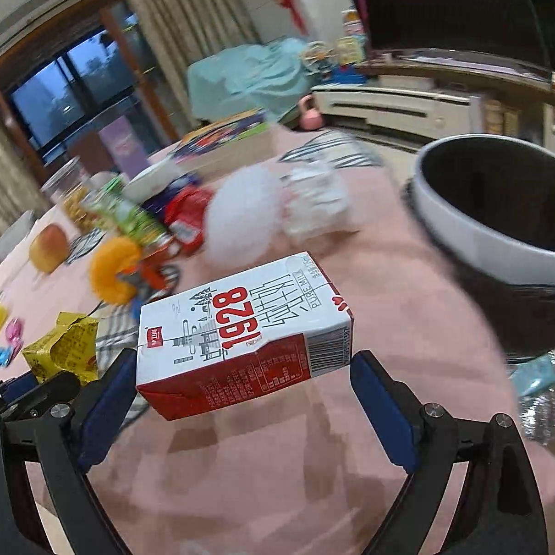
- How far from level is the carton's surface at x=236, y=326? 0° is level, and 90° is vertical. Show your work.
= Normal (right, down, forward): (-0.14, -0.74, -0.66)
Up: (-0.30, -0.66, -0.69)
Result: 10°
